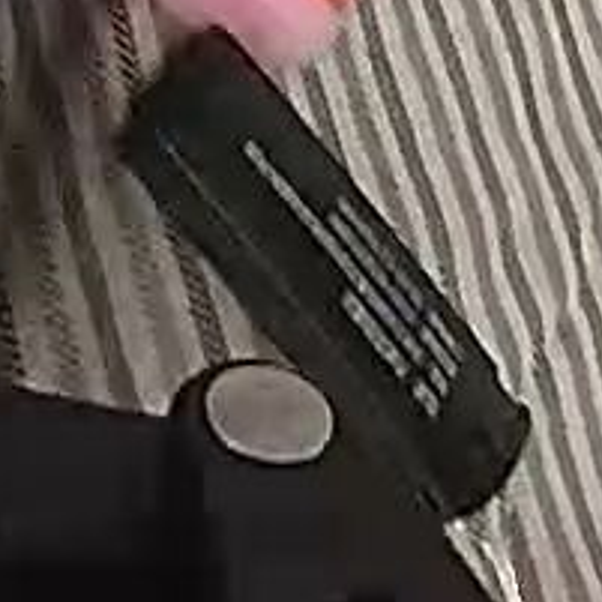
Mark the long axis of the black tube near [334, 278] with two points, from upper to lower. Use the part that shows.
[148, 70] and [509, 487]
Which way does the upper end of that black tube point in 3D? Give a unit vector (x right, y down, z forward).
(-0.63, -0.67, -0.38)
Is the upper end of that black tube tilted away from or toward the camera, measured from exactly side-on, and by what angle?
23 degrees toward
